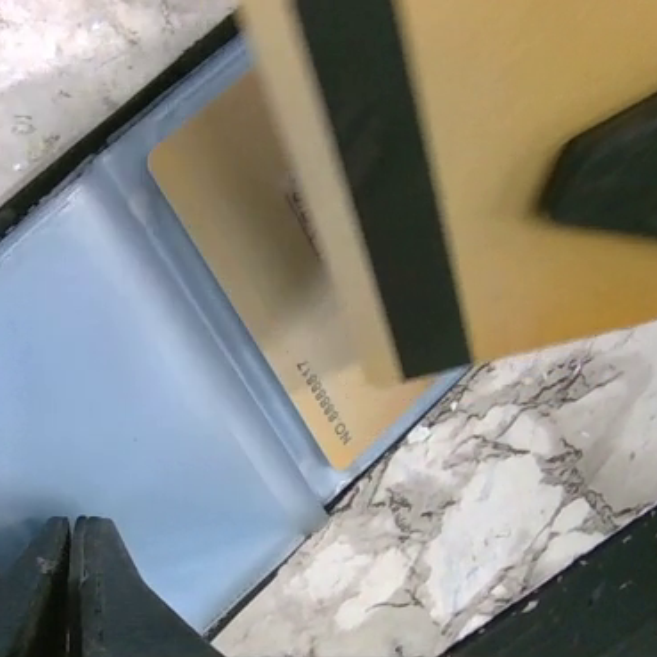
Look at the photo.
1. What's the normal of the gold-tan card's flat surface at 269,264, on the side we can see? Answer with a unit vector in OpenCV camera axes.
x=0.65, y=0.08, z=-0.76
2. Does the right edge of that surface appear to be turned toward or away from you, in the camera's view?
Away.
